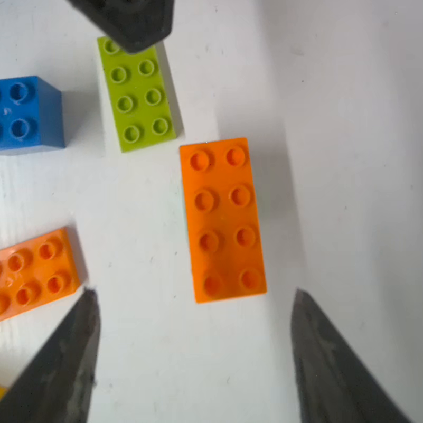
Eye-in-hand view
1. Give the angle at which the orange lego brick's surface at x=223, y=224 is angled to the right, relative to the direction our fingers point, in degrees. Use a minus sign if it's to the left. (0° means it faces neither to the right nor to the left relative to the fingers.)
4
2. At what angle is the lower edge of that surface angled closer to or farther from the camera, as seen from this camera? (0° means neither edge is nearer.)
7° farther
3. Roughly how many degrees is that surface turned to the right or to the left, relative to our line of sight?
9° right
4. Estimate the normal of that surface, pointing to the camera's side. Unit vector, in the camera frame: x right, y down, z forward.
(0.13, 0.09, -0.99)
